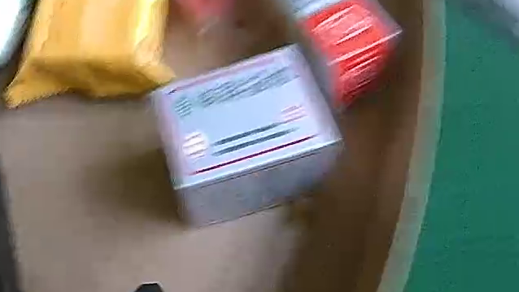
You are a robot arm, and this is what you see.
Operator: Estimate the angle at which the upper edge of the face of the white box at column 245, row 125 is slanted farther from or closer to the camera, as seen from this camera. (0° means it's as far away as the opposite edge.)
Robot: 30° farther
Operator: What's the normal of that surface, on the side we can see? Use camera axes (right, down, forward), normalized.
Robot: x=-0.01, y=-0.46, z=-0.89
